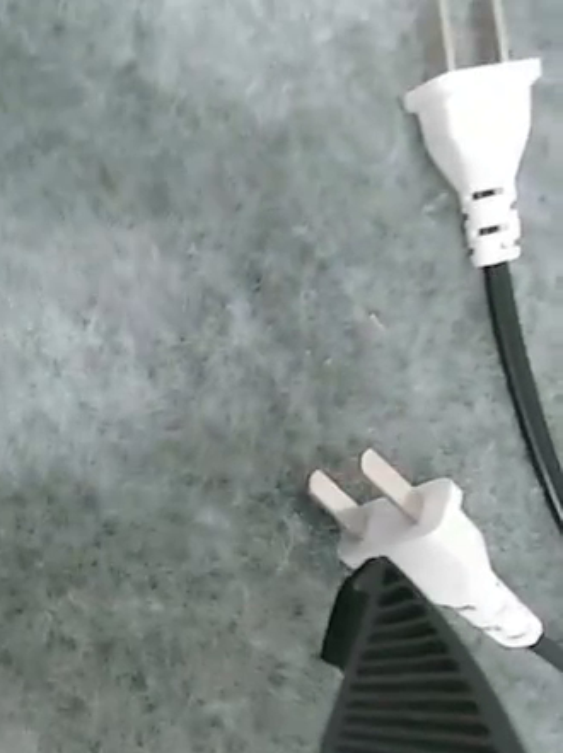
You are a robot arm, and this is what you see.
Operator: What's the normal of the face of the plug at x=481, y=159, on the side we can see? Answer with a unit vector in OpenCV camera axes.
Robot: [-0.02, 0.24, -0.97]
